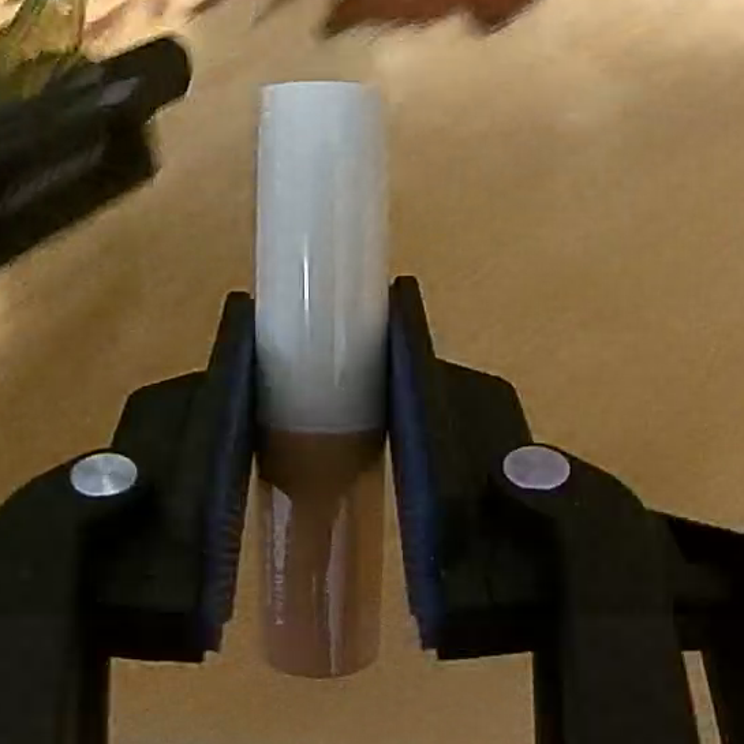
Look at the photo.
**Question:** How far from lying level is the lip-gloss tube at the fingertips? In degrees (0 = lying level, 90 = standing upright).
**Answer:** 44 deg

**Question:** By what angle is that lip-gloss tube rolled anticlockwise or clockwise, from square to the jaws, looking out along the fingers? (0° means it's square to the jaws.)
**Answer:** anticlockwise by 1 deg

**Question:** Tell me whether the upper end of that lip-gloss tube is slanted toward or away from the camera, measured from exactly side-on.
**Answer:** toward

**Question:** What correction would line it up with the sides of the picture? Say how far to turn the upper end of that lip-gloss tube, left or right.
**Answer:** turn it right by 1 deg

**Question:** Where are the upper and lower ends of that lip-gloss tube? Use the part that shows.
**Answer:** (319, 82) and (328, 676)

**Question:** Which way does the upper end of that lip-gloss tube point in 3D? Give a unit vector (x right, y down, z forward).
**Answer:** [0.00, -0.93, -0.38]

